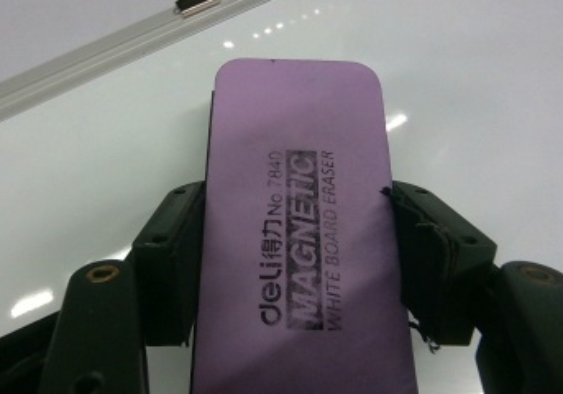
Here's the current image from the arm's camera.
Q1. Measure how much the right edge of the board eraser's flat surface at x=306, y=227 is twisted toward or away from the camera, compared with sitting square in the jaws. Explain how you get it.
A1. Normal (right, down, forward): [0.09, -0.35, -0.93]
Line between the fingertips: [1.00, 0.01, 0.05]
Result: 2 degrees away

